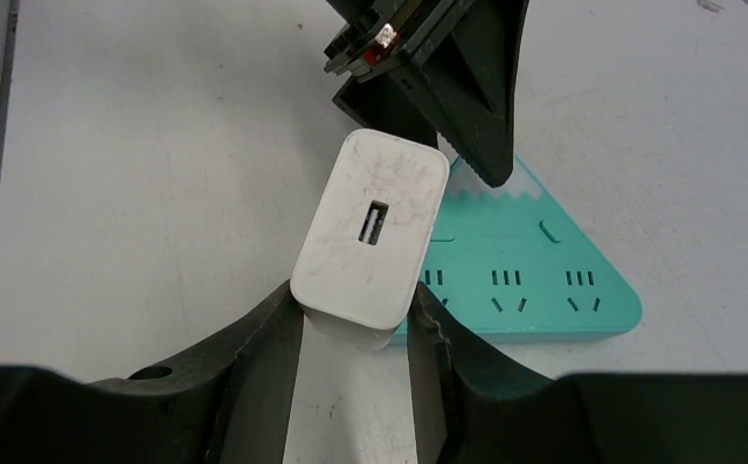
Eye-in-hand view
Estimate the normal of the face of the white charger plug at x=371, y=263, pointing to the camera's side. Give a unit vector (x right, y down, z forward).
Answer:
x=0.03, y=-0.31, z=-0.95
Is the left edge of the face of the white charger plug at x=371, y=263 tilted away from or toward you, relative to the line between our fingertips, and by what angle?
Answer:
toward me by 1°
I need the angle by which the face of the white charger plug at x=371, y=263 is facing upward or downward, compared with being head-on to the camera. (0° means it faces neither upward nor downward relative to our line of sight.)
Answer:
upward by 14°
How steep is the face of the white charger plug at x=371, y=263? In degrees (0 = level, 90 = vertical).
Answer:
15°
